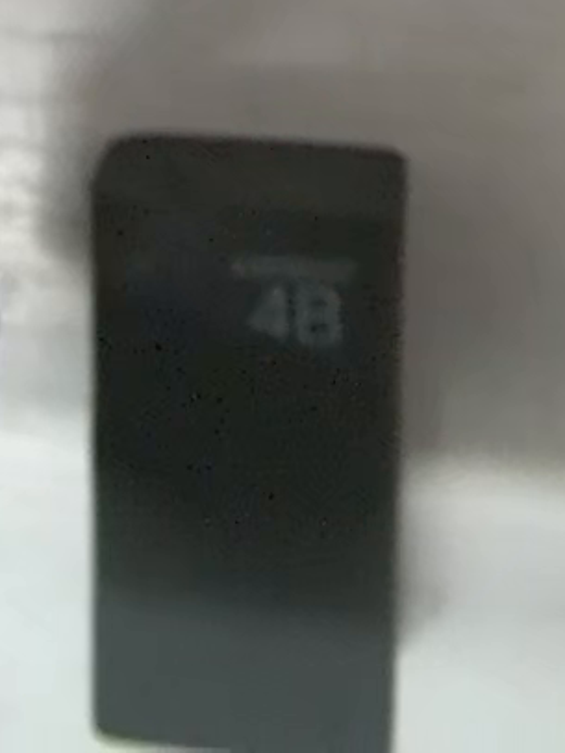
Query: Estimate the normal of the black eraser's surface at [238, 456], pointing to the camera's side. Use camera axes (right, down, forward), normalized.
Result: x=-0.12, y=0.55, z=-0.83
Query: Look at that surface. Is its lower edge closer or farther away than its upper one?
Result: Farther away
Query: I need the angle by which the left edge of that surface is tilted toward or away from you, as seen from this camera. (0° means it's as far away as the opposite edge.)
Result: Away from me by 10°
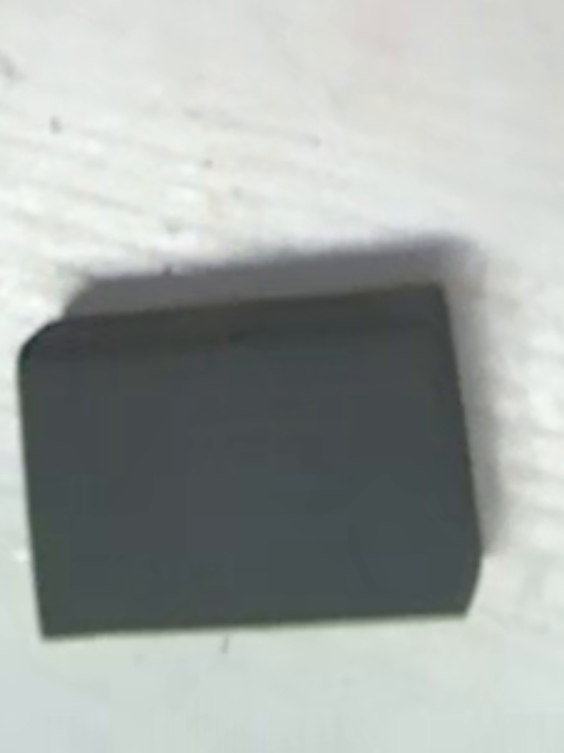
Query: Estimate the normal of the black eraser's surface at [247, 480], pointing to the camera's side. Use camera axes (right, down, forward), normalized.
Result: x=-0.30, y=0.37, z=-0.88
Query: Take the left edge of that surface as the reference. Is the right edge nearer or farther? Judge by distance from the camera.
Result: Nearer
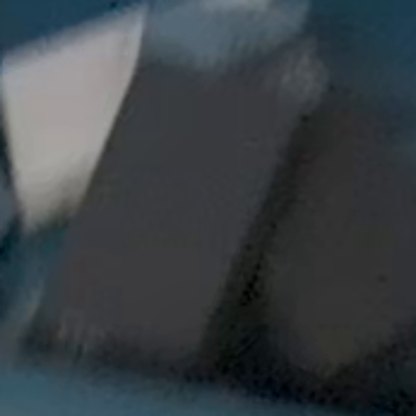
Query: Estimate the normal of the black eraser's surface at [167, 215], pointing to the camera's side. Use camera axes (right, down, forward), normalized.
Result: x=-0.14, y=-0.62, z=-0.77
